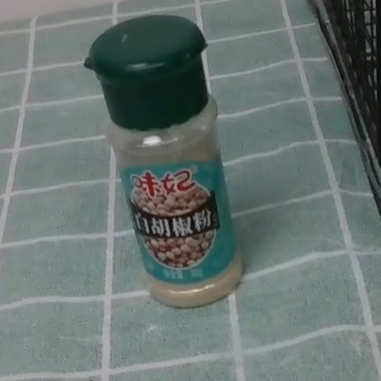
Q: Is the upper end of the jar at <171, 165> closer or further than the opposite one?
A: Closer
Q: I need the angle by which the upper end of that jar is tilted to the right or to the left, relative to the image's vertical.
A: 12 deg left
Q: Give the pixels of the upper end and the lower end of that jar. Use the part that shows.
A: <139, 17> and <202, 305>
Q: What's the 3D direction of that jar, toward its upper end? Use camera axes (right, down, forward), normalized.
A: [-0.17, -0.81, -0.56]
